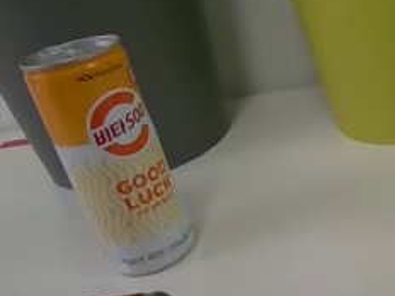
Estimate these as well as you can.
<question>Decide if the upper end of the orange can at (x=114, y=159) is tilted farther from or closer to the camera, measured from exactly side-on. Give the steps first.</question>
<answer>Ends: upper (x=63, y=43); lower (x=162, y=268)
Axis, lower to upper (right, down, forward): x=-0.32, y=-0.89, z=-0.32
Result: closer</answer>
